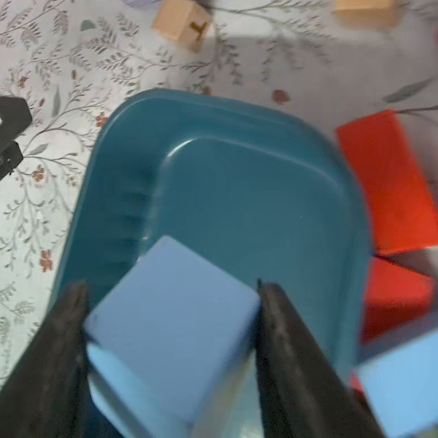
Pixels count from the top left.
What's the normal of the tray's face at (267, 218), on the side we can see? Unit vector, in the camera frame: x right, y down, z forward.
(-0.46, 0.01, -0.89)
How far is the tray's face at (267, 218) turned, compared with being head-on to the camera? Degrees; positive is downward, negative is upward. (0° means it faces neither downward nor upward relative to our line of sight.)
1
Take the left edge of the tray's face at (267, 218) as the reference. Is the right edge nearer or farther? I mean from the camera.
nearer
